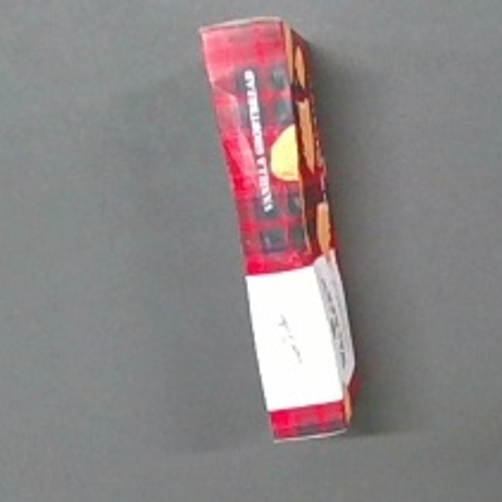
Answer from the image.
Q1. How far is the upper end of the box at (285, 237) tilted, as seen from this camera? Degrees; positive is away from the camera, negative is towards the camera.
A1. -4

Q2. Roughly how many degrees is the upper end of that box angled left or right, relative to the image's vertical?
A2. 8 degrees left

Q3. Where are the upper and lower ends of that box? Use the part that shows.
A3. (254, 19) and (314, 436)

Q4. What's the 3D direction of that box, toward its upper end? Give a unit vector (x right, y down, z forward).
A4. (-0.14, -0.99, -0.08)

